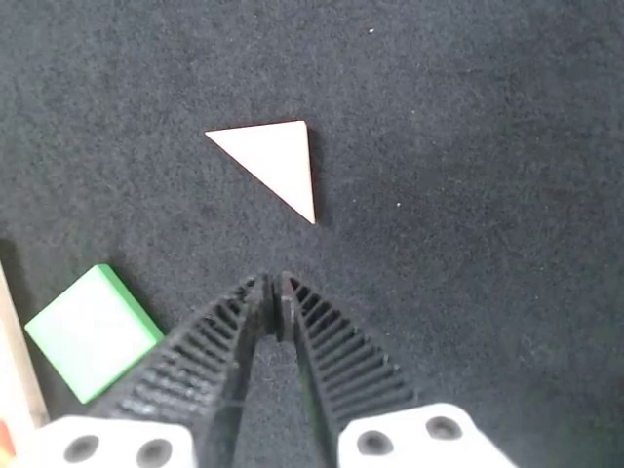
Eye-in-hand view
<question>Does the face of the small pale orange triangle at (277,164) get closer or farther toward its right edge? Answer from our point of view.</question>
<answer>Closer.</answer>
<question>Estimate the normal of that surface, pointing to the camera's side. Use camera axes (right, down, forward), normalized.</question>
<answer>(-0.08, 0.02, -1.00)</answer>
